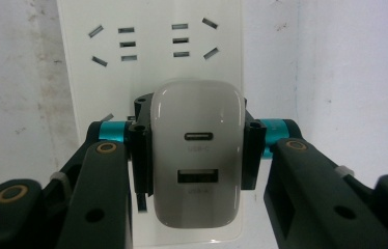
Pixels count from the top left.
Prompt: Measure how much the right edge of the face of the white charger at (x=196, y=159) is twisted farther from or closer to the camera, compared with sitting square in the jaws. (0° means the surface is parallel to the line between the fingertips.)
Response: closer by 1°

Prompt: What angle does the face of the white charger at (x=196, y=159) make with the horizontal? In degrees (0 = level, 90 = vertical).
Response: 3°

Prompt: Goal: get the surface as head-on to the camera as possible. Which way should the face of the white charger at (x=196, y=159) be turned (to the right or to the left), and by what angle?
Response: turn it left by 6°

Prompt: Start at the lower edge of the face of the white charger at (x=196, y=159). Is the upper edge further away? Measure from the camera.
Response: no

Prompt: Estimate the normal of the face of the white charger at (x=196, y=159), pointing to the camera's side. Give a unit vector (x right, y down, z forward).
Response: [0.08, 0.16, -0.98]

